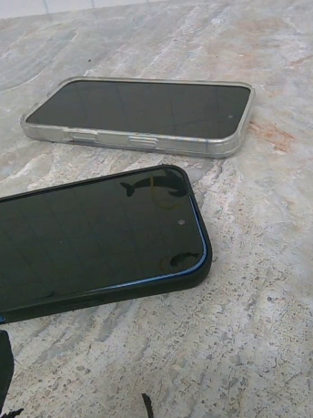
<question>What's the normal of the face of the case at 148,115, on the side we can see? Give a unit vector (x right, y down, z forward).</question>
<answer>[-0.15, -0.70, -0.69]</answer>
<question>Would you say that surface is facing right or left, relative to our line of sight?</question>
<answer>left</answer>
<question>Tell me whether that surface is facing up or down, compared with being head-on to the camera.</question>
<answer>up</answer>
